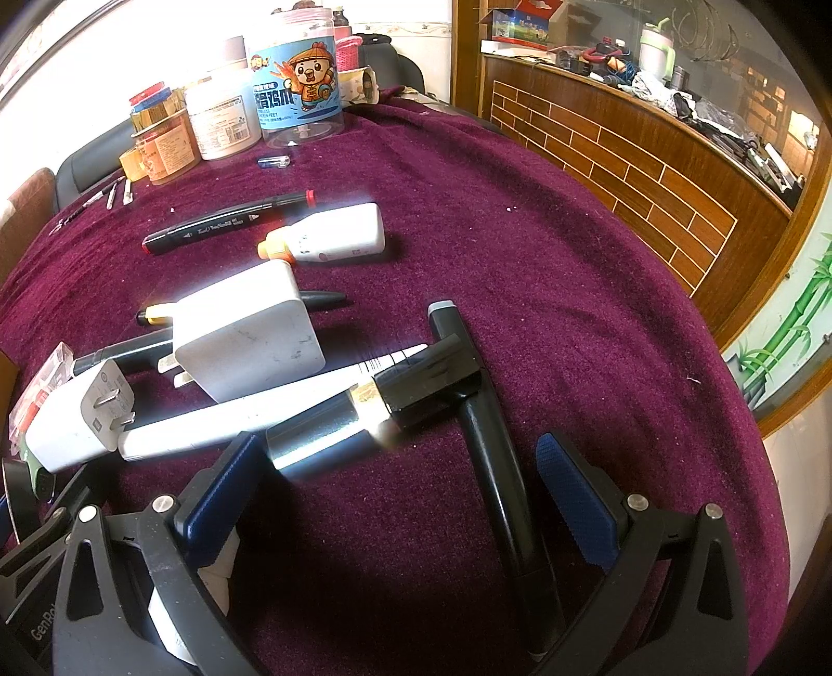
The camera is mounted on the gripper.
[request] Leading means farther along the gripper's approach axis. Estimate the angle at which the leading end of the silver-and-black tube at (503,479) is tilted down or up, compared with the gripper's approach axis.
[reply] 43° up
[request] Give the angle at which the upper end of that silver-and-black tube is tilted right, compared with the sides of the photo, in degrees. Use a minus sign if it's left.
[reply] -15
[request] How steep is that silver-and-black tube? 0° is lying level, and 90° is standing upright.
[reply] 3°
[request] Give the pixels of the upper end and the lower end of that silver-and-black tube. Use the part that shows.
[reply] (447,298) and (542,657)
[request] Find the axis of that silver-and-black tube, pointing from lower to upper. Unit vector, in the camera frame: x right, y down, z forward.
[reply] x=-0.21, y=-0.83, z=0.52
